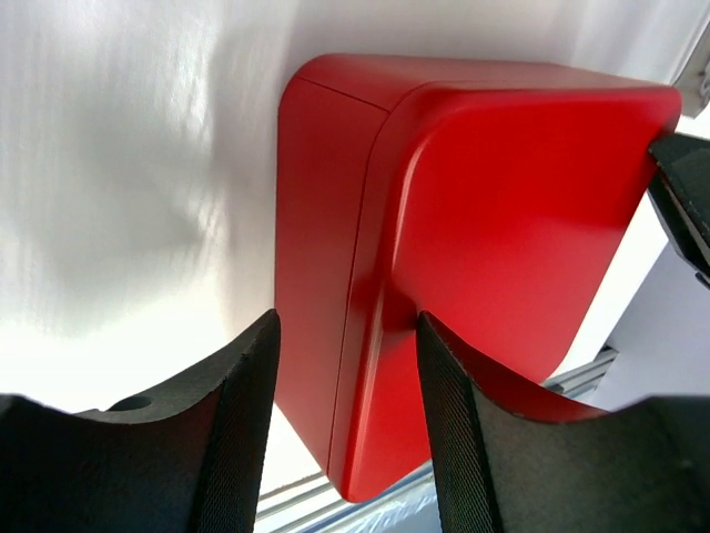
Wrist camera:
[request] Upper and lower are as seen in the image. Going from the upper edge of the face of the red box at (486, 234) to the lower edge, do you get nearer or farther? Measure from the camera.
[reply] Farther.
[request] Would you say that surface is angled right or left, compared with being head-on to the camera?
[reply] Right.
